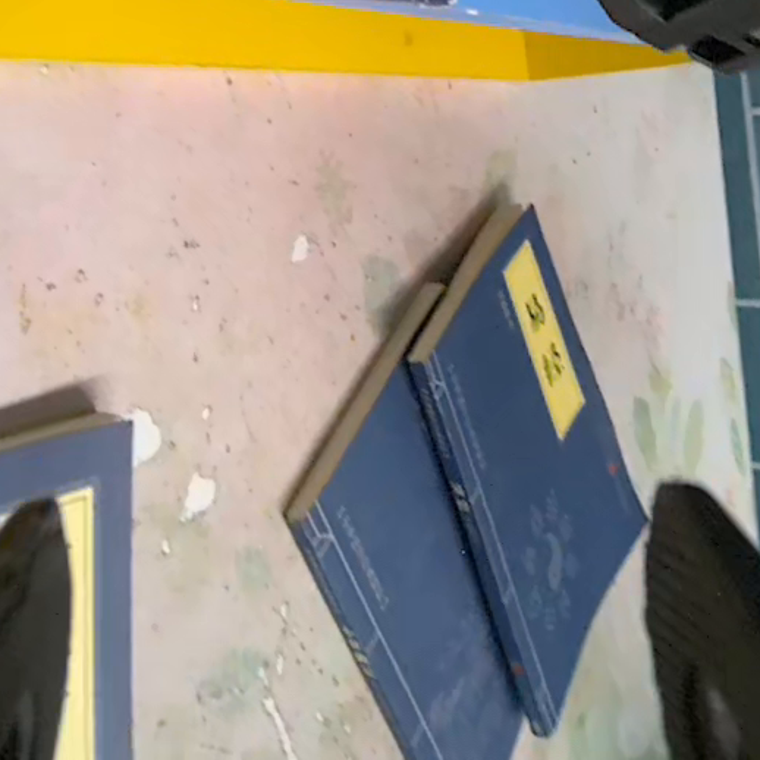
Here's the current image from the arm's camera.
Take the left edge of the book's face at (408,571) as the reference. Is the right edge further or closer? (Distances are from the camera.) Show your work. Normal (right, down, forward): [0.77, 0.09, -0.63]
Result: Further
